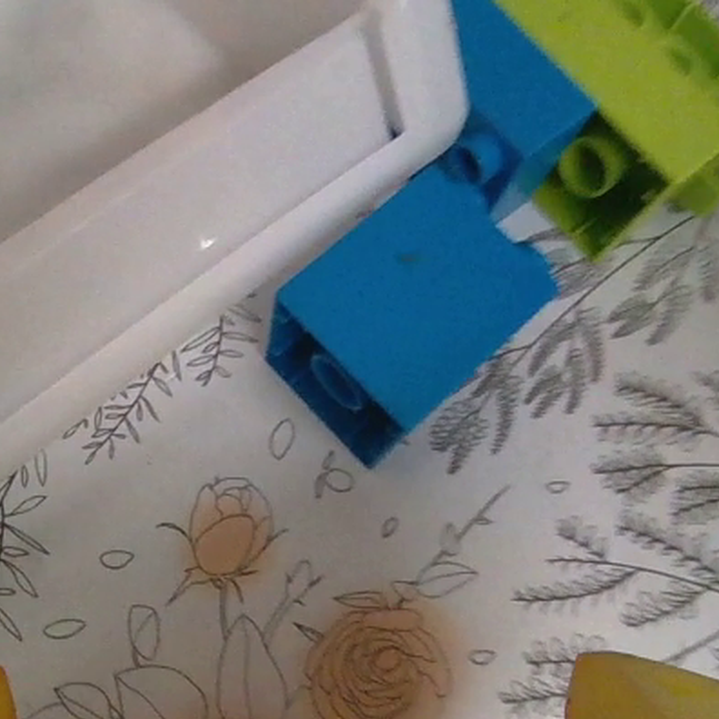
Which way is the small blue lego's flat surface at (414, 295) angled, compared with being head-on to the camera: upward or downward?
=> up
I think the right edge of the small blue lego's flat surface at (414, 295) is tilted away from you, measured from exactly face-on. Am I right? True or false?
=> true
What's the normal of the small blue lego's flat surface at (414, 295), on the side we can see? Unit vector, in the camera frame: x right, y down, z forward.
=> (0.18, -0.34, -0.92)
